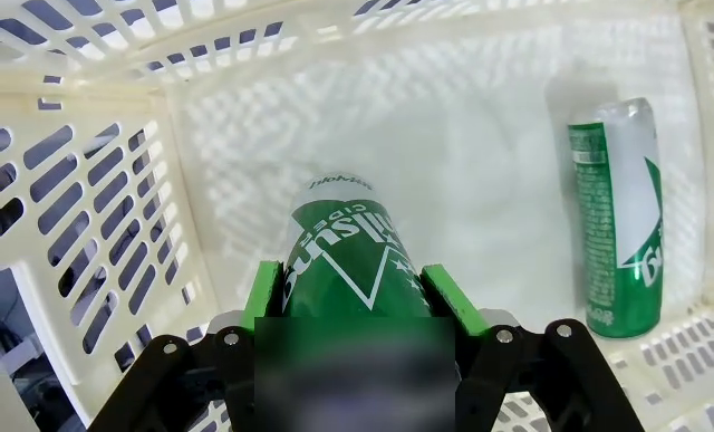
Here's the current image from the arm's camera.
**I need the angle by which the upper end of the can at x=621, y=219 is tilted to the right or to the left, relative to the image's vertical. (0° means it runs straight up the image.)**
left by 4°

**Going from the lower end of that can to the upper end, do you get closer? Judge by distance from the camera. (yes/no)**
yes

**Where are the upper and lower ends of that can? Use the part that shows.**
x=606, y=102 and x=622, y=337

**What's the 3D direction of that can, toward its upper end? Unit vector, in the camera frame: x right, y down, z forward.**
[-0.22, -0.95, -0.20]

